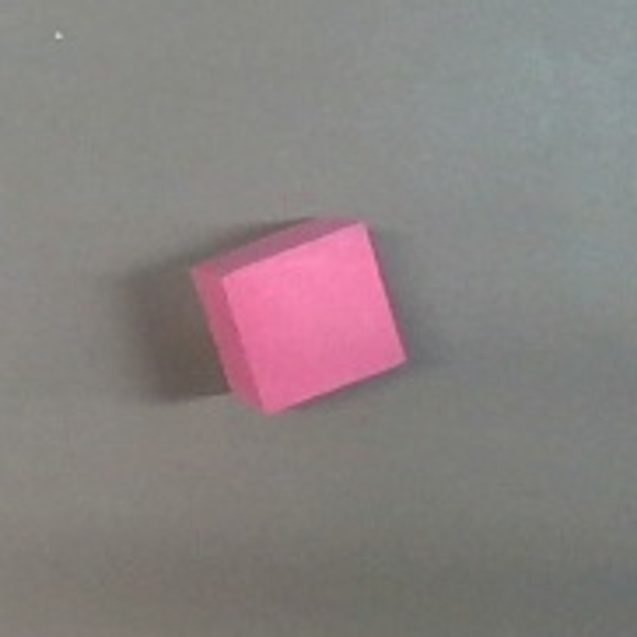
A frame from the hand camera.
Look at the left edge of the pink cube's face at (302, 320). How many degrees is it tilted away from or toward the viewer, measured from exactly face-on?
15° toward
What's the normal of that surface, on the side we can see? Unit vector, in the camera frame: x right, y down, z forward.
[0.27, 0.11, -0.96]
